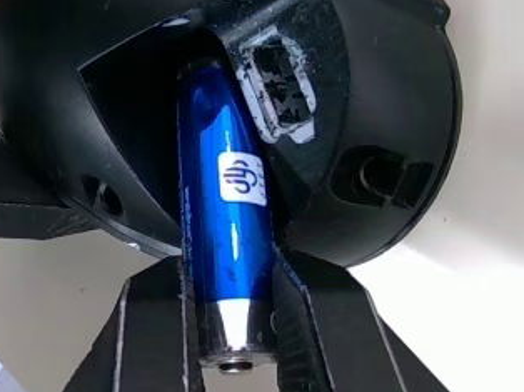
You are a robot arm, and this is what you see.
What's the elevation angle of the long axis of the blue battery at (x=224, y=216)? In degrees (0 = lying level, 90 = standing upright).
22°
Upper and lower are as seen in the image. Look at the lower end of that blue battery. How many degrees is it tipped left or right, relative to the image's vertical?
right by 6°
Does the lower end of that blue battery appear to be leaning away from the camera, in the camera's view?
no
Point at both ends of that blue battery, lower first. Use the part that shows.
(x=239, y=371) and (x=209, y=60)
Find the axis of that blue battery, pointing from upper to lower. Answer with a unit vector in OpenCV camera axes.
x=0.11, y=0.95, z=-0.30
